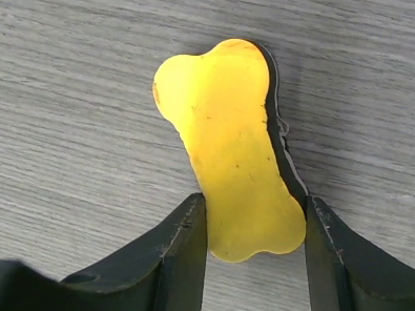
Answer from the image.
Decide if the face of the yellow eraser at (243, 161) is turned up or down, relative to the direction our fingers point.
Up
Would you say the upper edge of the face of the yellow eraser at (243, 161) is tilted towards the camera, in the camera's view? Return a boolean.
True
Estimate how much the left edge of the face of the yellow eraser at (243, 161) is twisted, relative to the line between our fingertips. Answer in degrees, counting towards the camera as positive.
-3
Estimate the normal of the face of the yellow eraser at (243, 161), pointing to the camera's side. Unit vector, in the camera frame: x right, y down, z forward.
(-0.18, 0.25, -0.95)
